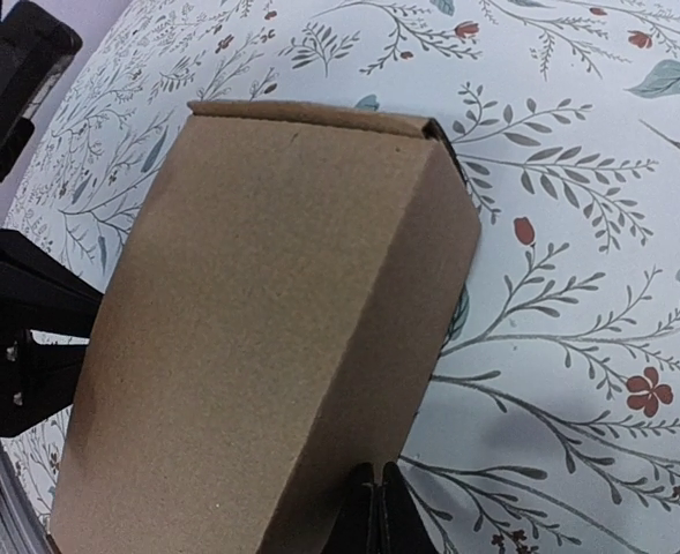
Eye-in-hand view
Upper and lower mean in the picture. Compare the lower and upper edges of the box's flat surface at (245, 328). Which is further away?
Upper.
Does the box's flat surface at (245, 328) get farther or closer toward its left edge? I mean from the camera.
Farther.
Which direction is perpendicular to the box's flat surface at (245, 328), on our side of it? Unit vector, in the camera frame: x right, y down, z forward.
[-0.43, -0.27, -0.86]
